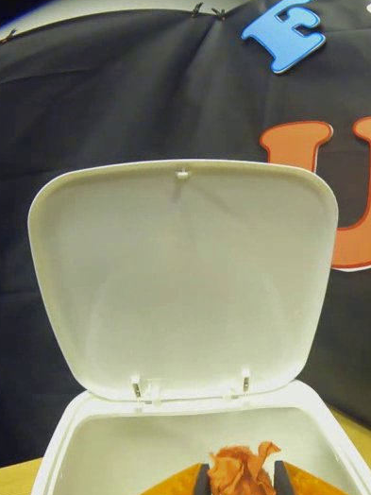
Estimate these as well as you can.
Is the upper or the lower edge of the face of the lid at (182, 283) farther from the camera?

lower

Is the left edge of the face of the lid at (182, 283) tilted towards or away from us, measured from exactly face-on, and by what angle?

0 degrees

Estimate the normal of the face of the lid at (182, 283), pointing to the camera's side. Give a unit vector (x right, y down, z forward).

x=0.01, y=0.23, z=-0.97

